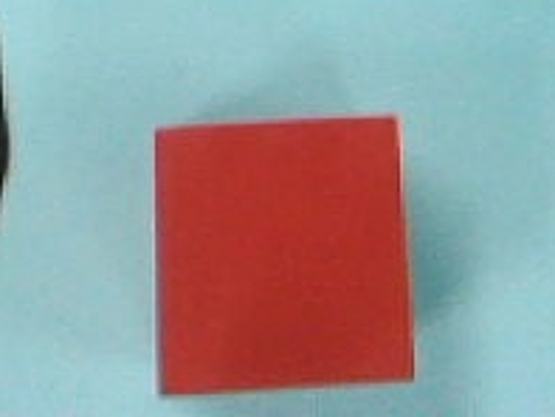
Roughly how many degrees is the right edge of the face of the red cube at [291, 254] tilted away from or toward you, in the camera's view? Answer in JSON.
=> {"direction": "away", "degrees": 3}
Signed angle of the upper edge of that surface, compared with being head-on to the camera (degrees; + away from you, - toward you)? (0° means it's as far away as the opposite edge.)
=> 1
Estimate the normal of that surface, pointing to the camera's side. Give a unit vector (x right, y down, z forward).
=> (0.04, -0.05, -1.00)
